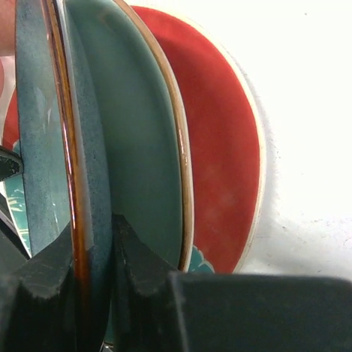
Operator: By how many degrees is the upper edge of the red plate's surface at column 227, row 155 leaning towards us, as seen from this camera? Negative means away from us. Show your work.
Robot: Normal (right, down, forward): x=-0.38, y=0.07, z=-0.92
Result: 1
